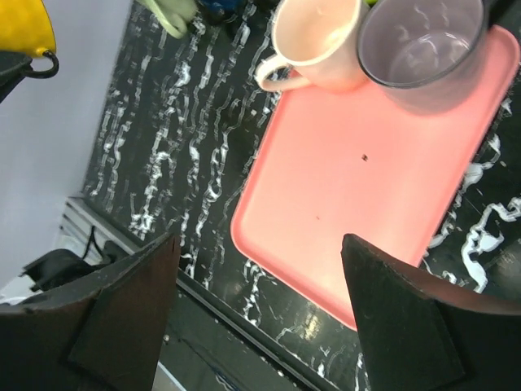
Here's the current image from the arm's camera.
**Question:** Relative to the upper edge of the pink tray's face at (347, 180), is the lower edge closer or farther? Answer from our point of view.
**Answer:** Closer.

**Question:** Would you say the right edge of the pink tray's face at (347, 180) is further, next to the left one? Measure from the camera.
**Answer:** Nope.

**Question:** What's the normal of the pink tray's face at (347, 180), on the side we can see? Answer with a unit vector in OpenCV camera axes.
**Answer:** (-0.58, -0.09, -0.81)

